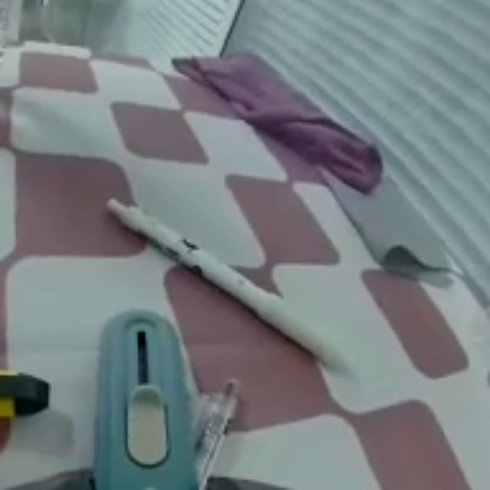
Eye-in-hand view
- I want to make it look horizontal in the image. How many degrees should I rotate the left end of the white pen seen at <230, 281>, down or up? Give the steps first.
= Ends: left <109, 201>; right <353, 368>
Result: turn it down by 34°
